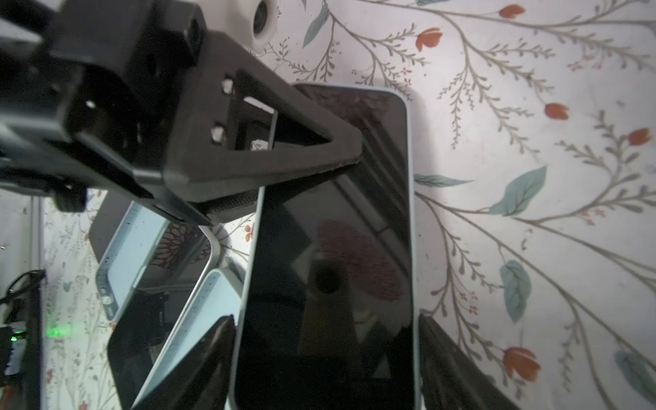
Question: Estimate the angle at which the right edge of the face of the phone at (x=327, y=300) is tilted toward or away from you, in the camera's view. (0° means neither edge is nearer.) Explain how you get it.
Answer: Normal (right, down, forward): [0.06, -0.36, -0.93]
Result: 3° away from me

